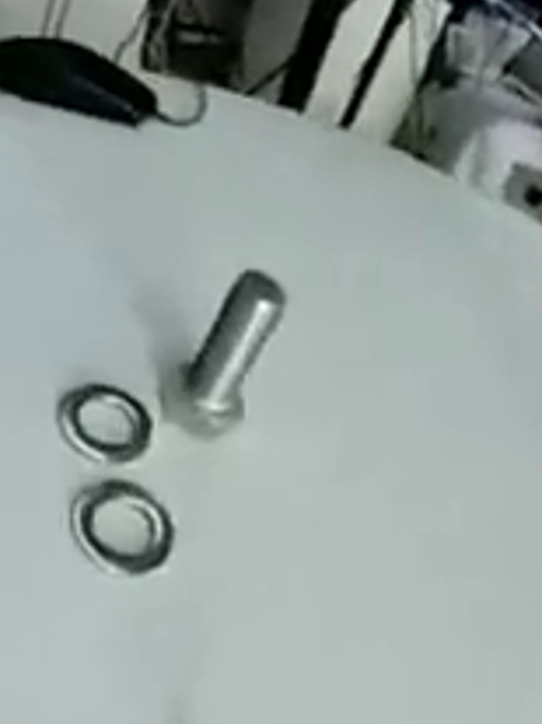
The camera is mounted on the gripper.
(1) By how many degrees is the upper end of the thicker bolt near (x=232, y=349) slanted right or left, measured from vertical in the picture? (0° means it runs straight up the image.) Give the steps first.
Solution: Ends: upper (x=267, y=274); lower (x=194, y=422)
Result: 26 deg right.
